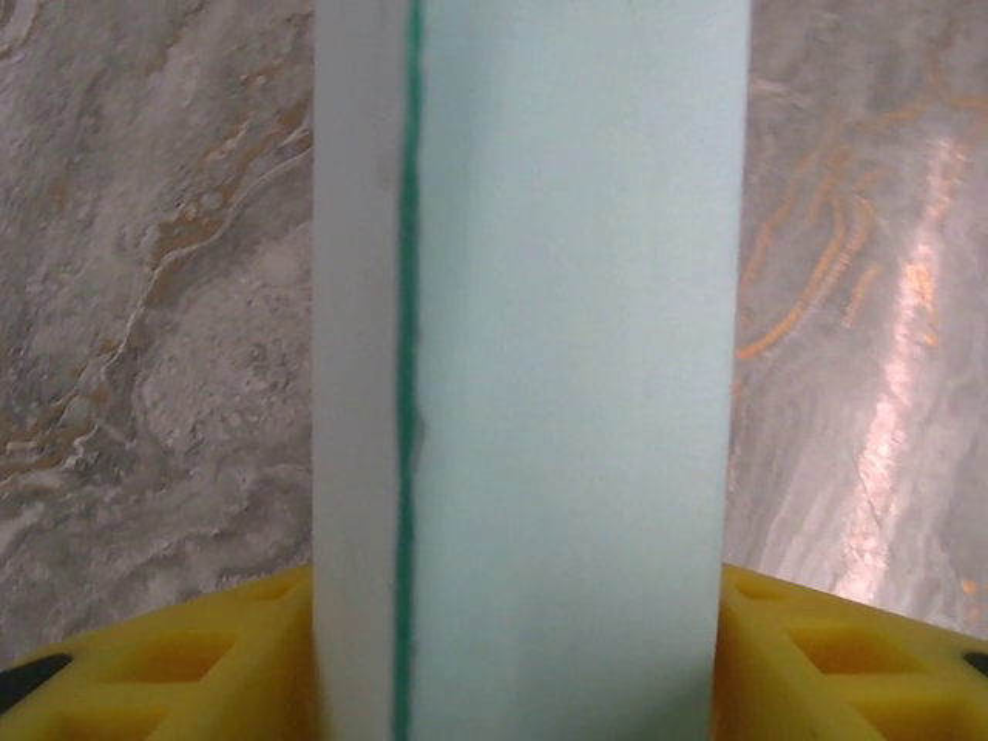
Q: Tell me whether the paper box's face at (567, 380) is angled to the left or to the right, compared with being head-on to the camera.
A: Right.
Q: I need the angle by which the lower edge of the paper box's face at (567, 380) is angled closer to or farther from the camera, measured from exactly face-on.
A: Farther by 3°.
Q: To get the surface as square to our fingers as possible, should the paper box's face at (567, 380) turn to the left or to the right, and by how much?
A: Turn it left by 12°.
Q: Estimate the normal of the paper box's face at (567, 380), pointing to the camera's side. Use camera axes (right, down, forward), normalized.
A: [0.17, 0.04, -0.98]
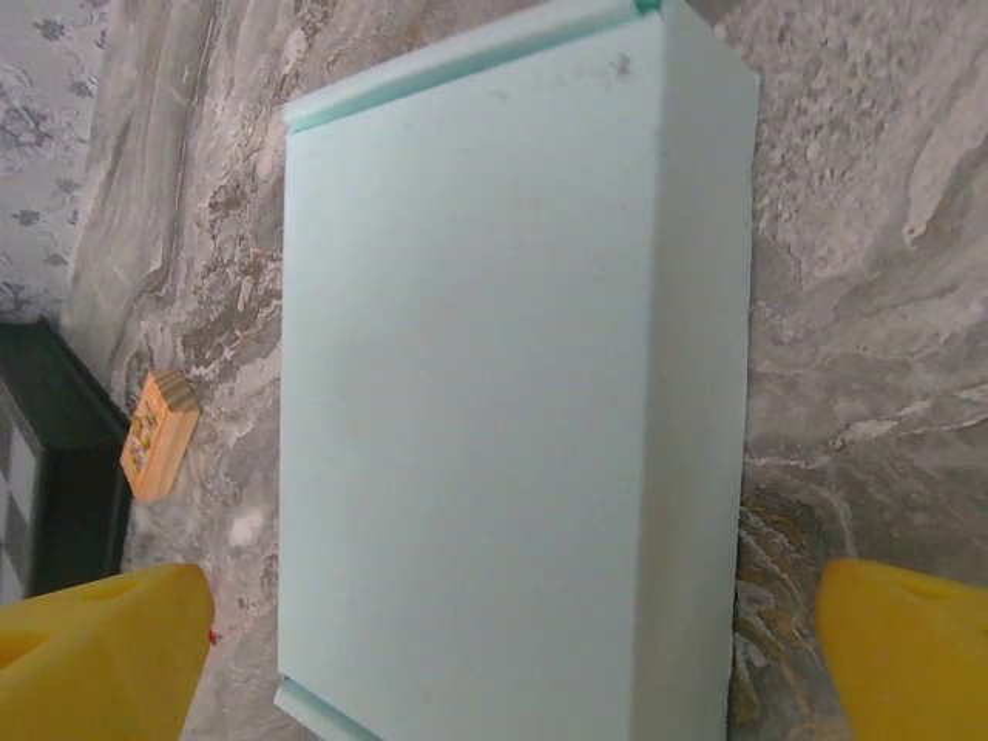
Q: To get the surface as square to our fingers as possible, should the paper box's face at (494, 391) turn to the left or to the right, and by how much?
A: Turn it right by 40°.
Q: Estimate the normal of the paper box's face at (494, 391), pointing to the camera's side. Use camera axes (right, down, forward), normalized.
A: [-0.63, 0.02, -0.78]
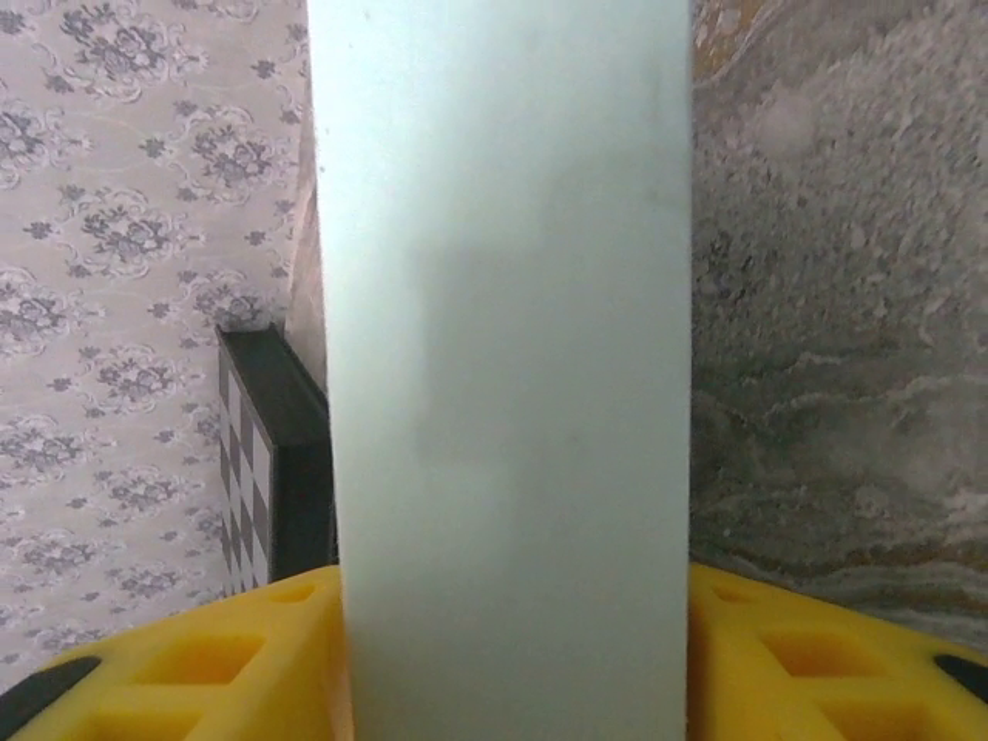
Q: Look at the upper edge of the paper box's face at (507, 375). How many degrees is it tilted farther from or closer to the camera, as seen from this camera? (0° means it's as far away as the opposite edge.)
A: Closer by 7°.
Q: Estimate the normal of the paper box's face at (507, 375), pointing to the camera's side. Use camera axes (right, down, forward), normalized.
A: [-0.05, 0.12, -0.99]
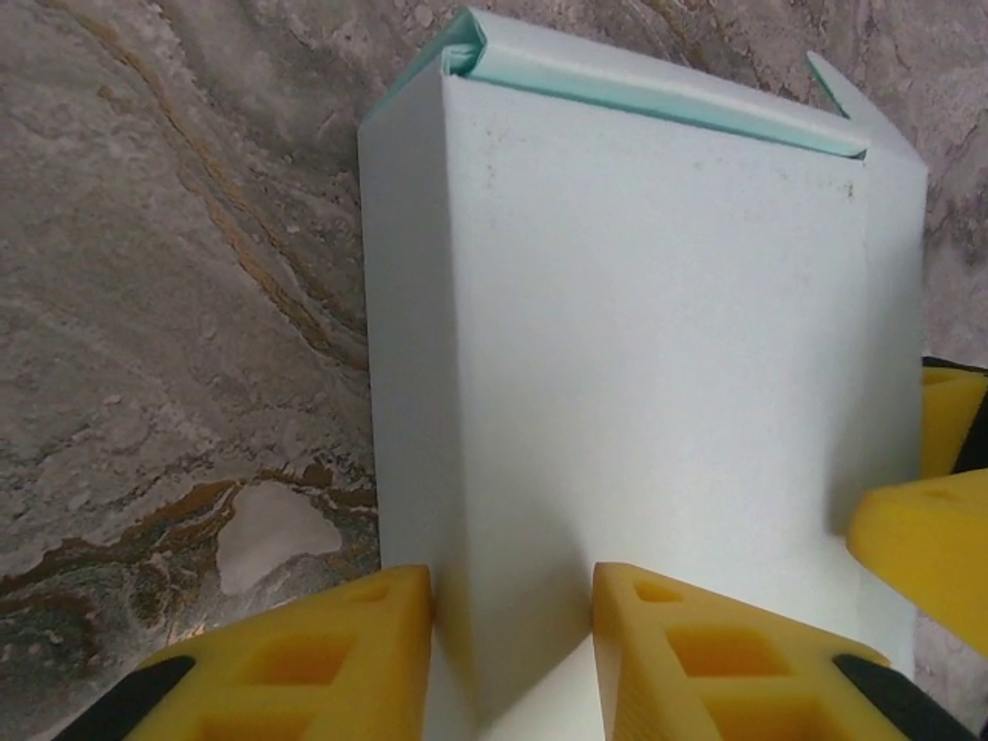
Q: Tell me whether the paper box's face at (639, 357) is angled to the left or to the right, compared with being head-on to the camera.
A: Right.
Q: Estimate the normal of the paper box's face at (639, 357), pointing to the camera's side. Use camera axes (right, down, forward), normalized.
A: [0.52, 0.04, -0.85]
